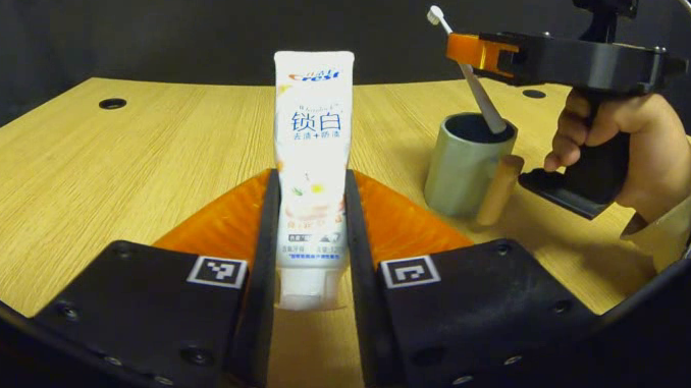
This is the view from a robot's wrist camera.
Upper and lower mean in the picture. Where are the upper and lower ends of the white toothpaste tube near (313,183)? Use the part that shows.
(313,51) and (311,310)
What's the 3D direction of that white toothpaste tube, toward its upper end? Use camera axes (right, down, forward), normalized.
x=-0.02, y=-1.00, z=-0.04
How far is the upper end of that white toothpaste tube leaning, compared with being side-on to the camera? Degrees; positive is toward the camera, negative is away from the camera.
0
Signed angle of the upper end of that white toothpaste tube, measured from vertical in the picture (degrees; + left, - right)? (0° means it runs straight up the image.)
0
